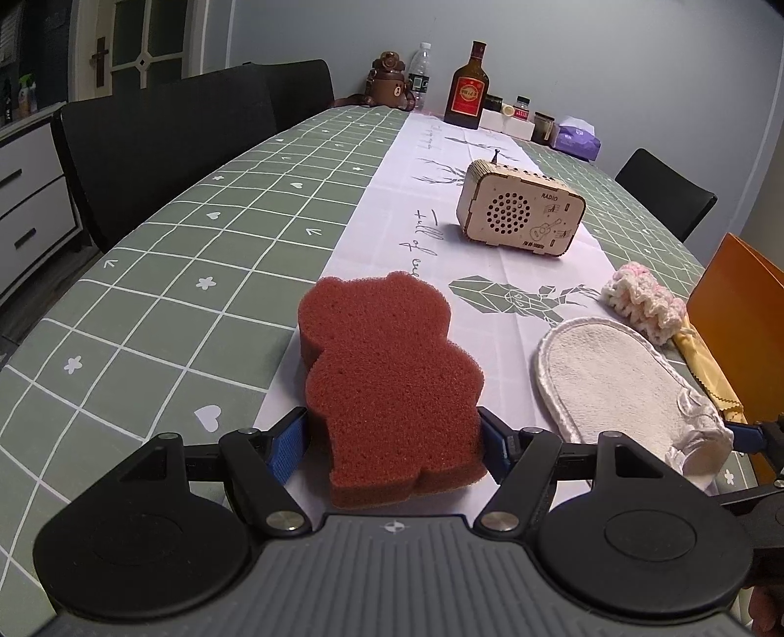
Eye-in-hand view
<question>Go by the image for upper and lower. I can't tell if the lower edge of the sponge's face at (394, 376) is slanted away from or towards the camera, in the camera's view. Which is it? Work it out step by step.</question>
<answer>Normal (right, down, forward): (0.07, -0.72, -0.69)
Result: Towards the camera</answer>
